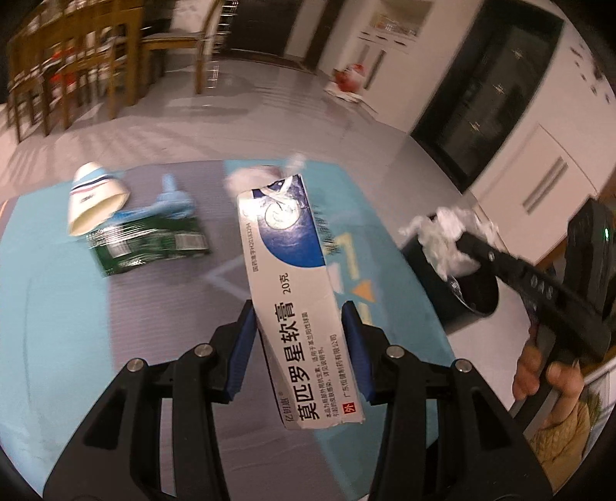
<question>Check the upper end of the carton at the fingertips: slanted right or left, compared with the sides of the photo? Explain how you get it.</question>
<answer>Ends: upper (263,163); lower (328,432)
Result: left</answer>
